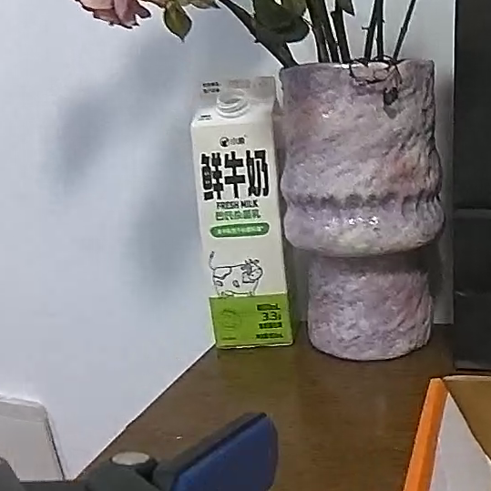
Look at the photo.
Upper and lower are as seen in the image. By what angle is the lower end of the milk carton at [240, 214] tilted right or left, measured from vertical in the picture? right by 5 degrees
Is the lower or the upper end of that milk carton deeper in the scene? lower
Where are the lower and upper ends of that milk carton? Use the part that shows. [254, 348] and [232, 79]
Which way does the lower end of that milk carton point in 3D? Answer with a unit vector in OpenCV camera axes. (0.10, 0.97, 0.21)
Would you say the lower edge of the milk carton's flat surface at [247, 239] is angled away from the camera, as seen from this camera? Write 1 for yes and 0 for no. 1
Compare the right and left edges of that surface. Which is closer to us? right
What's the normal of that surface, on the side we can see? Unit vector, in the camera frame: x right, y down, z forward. (-0.19, 0.23, -0.95)
